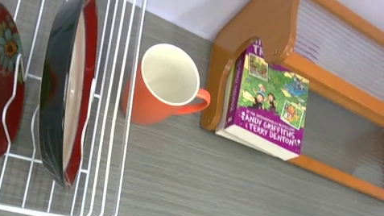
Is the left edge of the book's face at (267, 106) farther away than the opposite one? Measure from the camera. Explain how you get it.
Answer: Normal (right, down, forward): [0.52, -0.39, -0.76]
Result: No.
